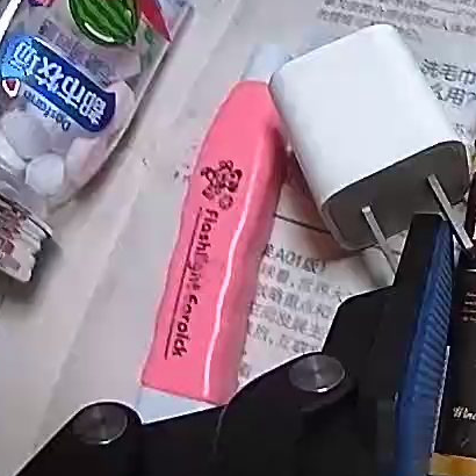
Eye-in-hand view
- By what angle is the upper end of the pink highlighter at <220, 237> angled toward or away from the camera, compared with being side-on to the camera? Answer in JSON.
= {"direction": "away", "degrees": 18}
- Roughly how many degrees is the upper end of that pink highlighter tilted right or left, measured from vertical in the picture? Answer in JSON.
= {"direction": "right", "degrees": 14}
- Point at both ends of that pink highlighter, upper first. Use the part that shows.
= <274, 46> and <181, 431>
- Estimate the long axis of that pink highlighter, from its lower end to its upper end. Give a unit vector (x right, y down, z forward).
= [0.24, -0.93, 0.29]
